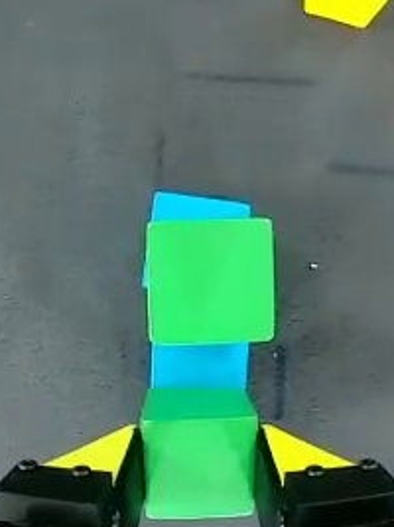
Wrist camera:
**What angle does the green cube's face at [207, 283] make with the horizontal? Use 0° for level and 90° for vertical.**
0 degrees.

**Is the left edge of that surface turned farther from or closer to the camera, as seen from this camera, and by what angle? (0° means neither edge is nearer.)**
3 degrees closer to the camera.

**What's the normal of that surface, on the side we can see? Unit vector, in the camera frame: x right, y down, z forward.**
x=0.03, y=-0.01, z=-1.00

